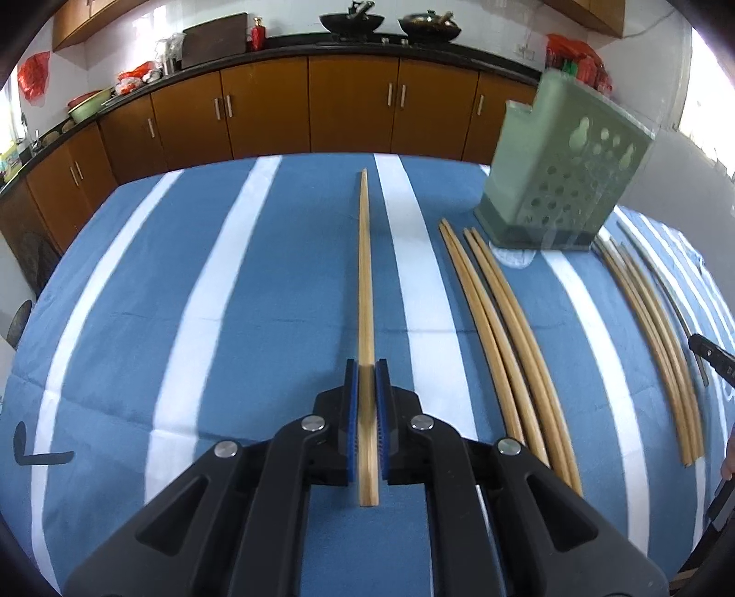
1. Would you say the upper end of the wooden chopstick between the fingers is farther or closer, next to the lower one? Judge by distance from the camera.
farther
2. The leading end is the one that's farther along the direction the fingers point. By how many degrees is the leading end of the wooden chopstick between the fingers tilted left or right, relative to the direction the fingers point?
left by 1°
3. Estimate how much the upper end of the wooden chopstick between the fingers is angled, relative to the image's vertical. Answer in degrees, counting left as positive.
1
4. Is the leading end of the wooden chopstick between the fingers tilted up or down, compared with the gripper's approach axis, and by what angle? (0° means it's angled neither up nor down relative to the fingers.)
up by 35°
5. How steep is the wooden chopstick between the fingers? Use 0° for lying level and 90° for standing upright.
2°
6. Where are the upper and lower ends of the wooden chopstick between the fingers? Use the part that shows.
[363, 169] and [370, 506]
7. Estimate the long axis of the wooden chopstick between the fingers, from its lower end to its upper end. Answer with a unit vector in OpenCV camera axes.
(-0.02, -0.76, 0.64)
